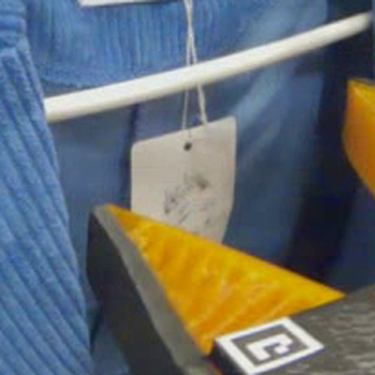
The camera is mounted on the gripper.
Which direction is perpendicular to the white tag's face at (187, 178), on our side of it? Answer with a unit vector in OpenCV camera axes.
x=0.63, y=0.39, z=-0.68
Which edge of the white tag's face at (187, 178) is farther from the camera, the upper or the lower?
lower
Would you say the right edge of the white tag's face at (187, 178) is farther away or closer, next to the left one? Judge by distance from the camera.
farther away
